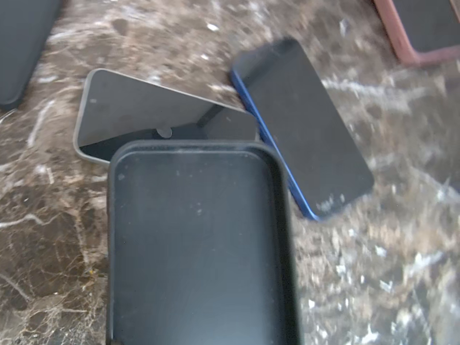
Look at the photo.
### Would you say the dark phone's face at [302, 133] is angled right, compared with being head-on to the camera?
Yes

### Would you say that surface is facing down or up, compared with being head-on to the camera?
Up

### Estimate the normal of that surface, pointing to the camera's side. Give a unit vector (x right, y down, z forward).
[0.51, -0.28, -0.81]

